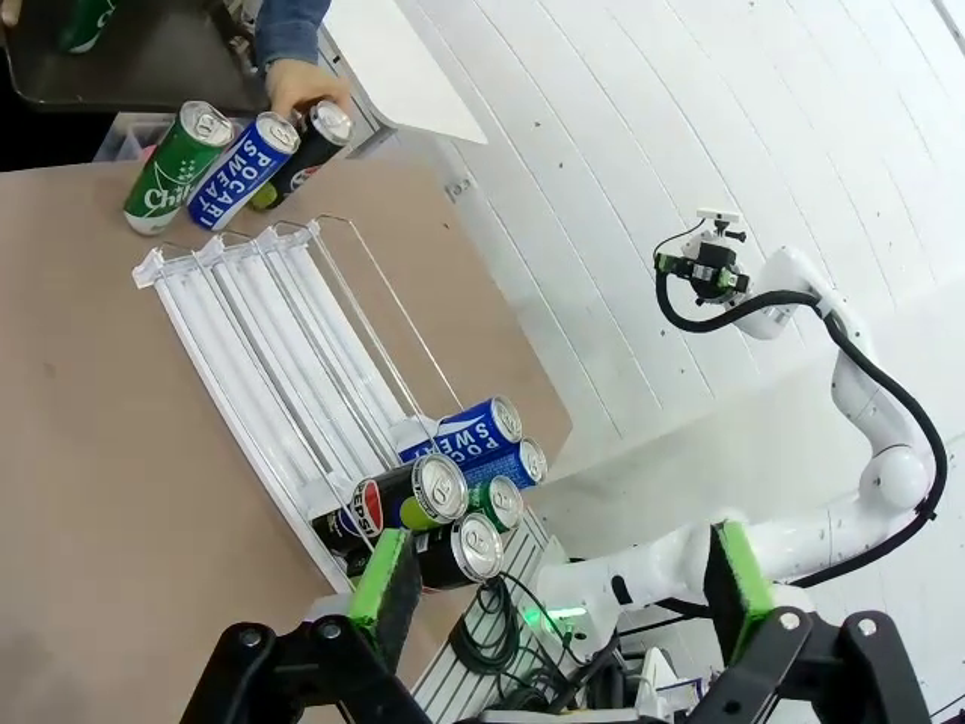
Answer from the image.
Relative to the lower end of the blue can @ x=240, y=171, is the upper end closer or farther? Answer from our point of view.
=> Closer.
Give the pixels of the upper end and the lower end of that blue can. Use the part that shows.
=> x=287, y=121 and x=196, y=223
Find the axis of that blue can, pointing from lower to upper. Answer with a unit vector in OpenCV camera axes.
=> [0.78, -0.44, -0.44]
